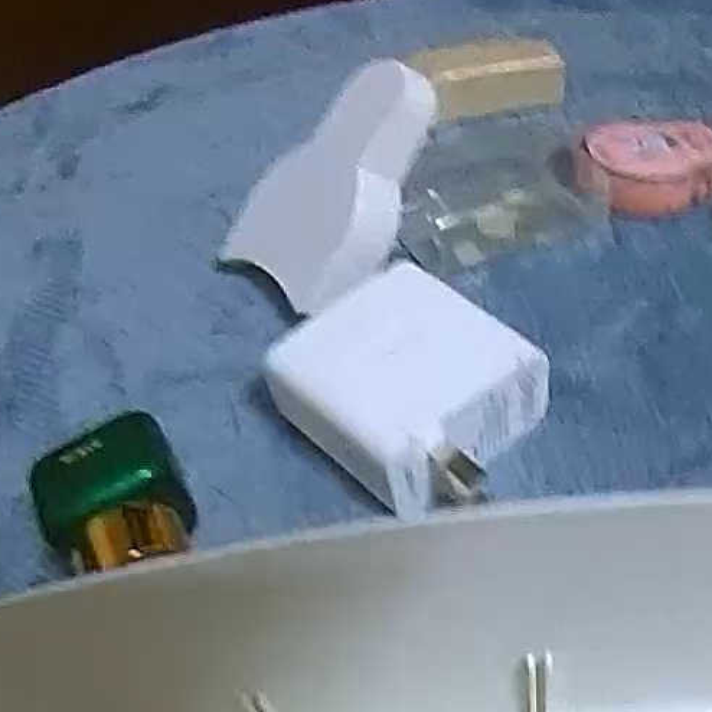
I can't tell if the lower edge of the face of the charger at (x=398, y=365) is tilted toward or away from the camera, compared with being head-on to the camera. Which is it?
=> Toward.
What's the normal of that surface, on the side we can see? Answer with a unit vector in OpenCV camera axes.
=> (-0.17, -0.66, -0.73)
